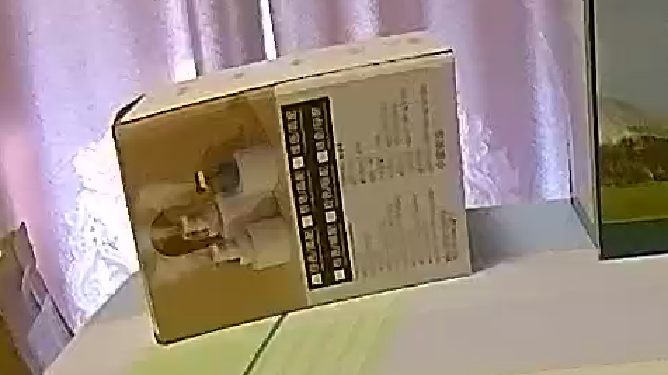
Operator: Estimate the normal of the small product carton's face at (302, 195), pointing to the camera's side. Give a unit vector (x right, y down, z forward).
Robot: [0.03, 0.21, -0.98]
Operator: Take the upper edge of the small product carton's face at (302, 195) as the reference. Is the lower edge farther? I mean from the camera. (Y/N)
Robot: Y
